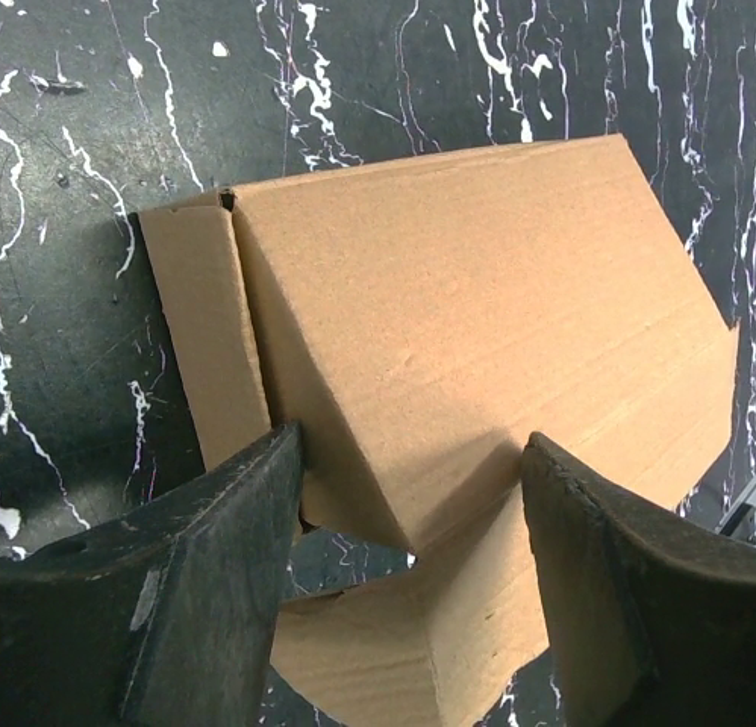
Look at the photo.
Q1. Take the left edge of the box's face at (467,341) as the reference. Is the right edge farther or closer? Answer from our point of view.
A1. farther

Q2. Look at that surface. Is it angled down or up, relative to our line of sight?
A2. up

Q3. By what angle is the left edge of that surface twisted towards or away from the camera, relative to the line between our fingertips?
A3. towards the camera by 33°

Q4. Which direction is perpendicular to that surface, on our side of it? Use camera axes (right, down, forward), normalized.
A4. [0.49, -0.31, -0.81]

